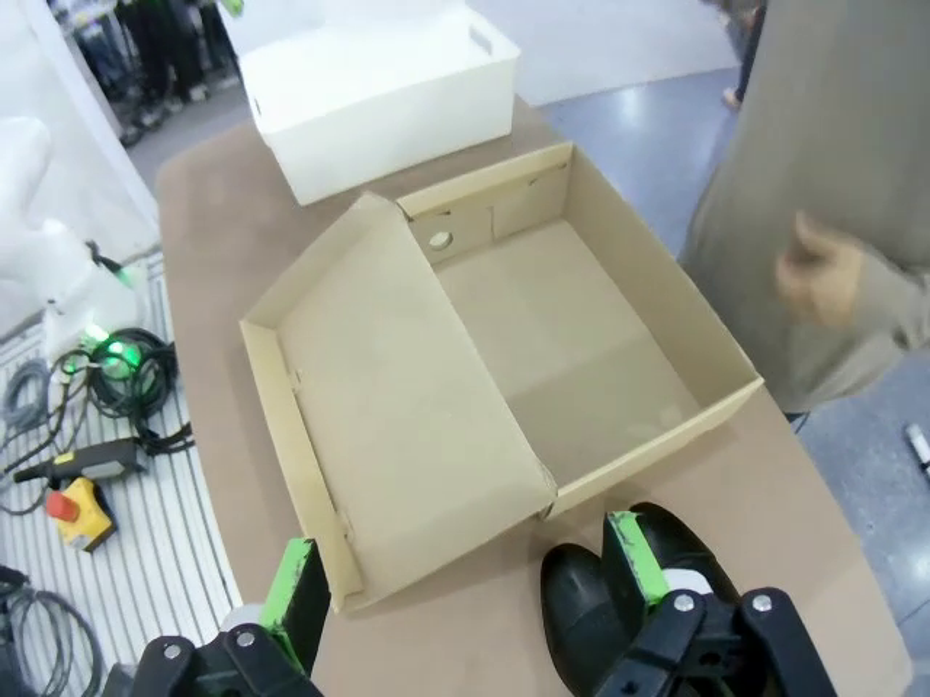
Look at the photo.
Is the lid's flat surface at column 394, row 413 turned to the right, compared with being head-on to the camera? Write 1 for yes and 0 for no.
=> 0
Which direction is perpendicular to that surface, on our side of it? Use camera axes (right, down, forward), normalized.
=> [-0.57, -0.17, -0.81]
